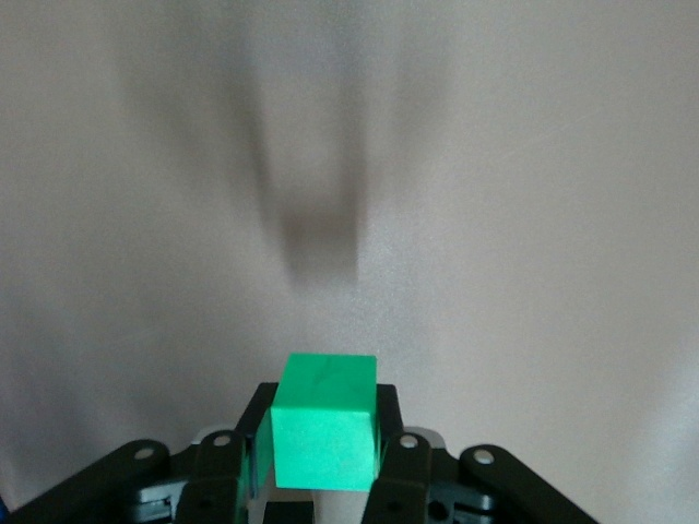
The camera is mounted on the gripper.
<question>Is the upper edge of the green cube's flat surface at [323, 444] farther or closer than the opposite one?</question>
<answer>Closer.</answer>
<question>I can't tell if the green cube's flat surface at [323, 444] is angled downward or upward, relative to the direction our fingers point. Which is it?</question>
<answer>Downward.</answer>
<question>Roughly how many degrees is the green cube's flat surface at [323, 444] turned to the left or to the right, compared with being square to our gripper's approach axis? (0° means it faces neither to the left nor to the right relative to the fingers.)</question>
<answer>To the left by 3 degrees.</answer>
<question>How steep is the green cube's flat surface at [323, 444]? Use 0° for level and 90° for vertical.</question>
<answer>12 degrees.</answer>
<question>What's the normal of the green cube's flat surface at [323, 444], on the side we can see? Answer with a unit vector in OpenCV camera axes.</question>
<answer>x=-0.06, y=0.22, z=-0.97</answer>
